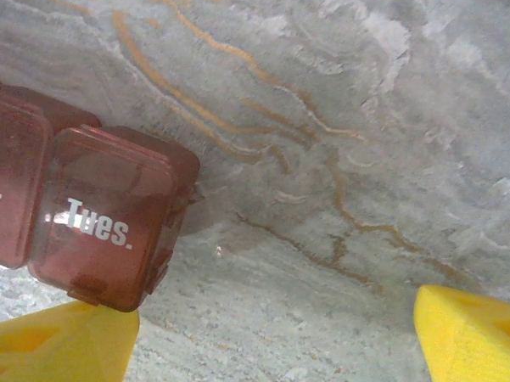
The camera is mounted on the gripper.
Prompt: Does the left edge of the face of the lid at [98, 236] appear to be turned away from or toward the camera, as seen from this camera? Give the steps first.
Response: Normal (right, down, forward): [-0.10, 0.28, -0.96]
Result: Away from the camera

